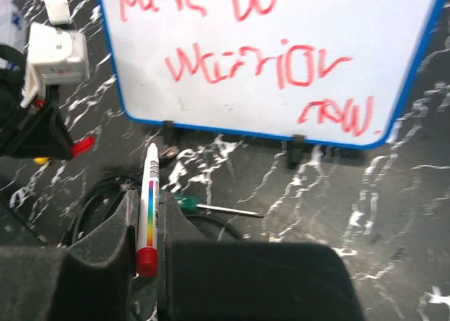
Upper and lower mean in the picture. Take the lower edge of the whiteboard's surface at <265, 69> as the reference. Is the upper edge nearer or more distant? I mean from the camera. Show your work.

Normal (right, down, forward): x=-0.27, y=0.57, z=-0.78
Result: nearer

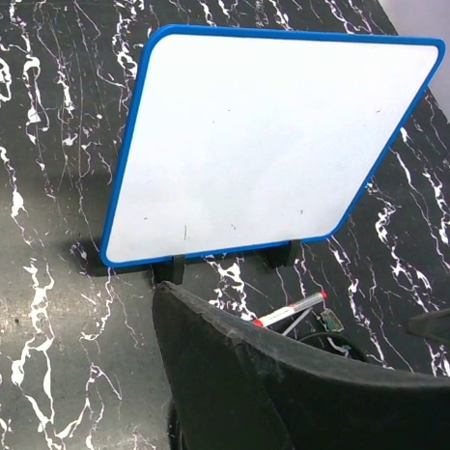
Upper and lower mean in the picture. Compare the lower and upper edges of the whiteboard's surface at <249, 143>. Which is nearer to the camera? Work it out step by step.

Normal (right, down, forward): x=0.58, y=0.55, z=-0.60
Result: upper

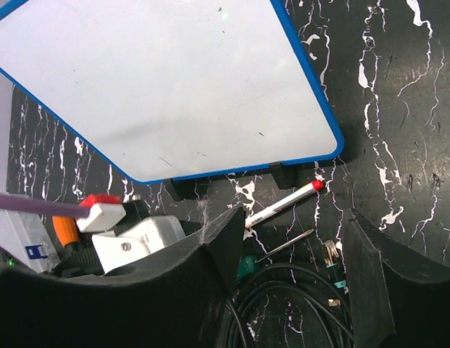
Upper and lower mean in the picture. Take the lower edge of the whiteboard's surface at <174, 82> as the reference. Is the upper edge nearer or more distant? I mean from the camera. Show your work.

Normal (right, down, forward): x=-0.37, y=0.75, z=-0.55
Result: nearer

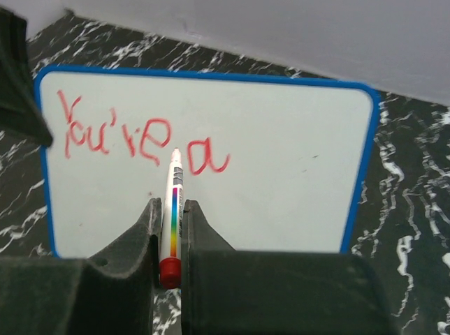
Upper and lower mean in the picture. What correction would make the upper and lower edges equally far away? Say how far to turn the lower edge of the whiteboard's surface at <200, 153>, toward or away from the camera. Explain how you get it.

Normal (right, down, forward): x=-0.09, y=0.30, z=-0.95
Result: turn it toward the camera by 15°

